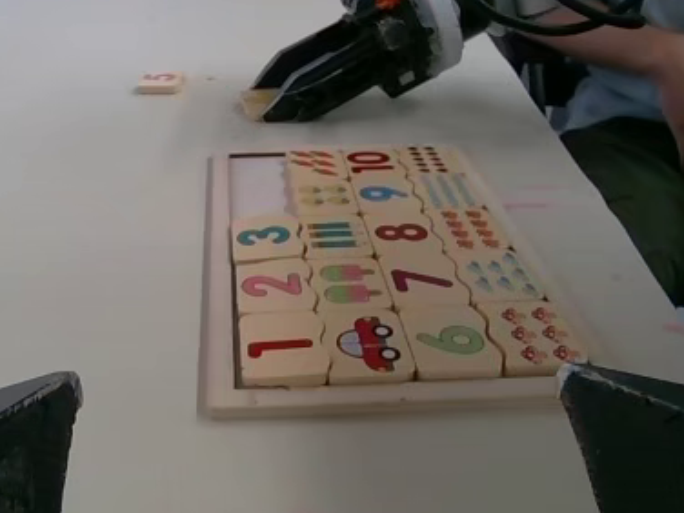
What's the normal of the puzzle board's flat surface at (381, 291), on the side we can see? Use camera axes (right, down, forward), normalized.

(0.06, -0.86, -0.50)

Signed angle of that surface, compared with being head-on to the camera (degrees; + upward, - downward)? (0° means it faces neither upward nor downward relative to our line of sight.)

57

